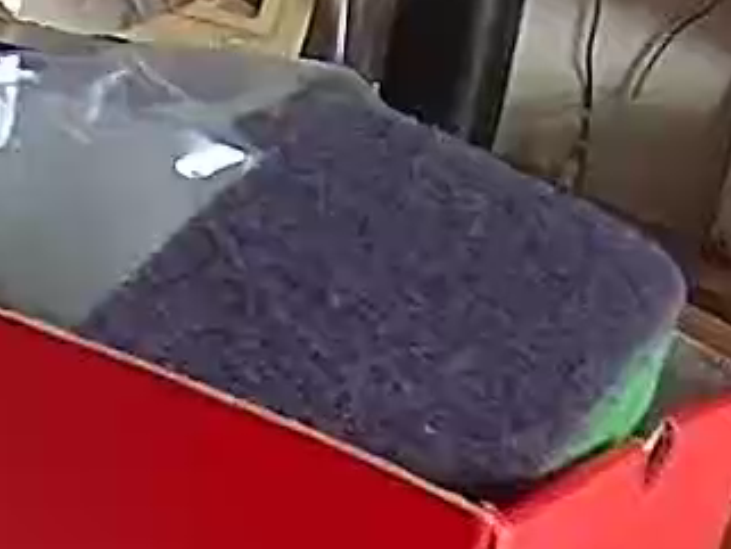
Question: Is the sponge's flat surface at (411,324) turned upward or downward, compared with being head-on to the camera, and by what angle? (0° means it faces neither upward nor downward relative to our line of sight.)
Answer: Up by 47°.

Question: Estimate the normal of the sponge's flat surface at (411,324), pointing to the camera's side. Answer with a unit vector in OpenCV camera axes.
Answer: x=0.13, y=-0.74, z=-0.66

